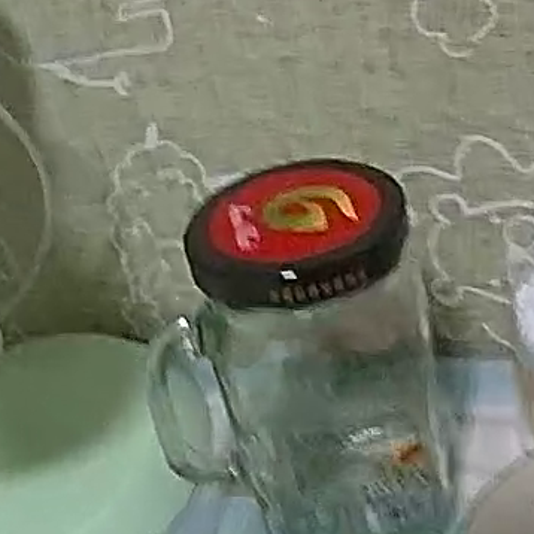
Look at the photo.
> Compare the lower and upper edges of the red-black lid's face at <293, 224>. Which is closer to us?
The lower edge.
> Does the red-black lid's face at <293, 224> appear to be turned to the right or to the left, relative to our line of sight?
To the left.
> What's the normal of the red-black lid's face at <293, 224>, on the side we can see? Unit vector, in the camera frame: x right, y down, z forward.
[-0.19, -0.81, -0.56]
